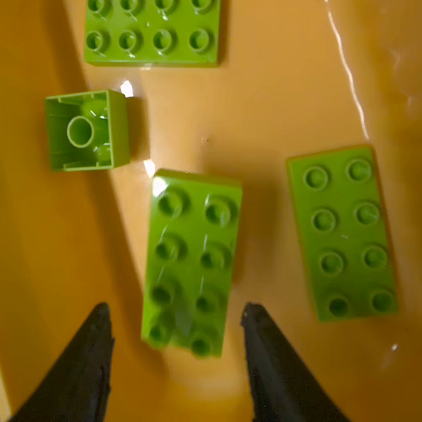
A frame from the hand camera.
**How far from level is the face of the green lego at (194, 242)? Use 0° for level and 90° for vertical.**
4°.

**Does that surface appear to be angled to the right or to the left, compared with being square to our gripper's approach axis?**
To the left.

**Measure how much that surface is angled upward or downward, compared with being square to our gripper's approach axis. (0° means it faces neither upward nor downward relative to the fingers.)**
26° upward.

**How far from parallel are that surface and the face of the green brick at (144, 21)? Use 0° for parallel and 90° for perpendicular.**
7°.

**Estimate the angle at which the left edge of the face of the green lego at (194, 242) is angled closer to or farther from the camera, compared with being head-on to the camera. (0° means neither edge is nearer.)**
5° farther from the camera.

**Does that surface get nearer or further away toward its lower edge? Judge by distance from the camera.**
Further away.

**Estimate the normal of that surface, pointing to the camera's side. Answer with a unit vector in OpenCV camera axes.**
x=-0.03, y=0.21, z=-0.98

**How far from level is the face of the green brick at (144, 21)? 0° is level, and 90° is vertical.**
5°.

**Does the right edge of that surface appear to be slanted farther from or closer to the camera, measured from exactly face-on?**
Closer to the camera.

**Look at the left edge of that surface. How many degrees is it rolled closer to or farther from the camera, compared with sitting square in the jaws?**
11° farther from the camera.

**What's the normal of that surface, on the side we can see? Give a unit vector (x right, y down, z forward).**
x=-0.07, y=0.32, z=-0.95

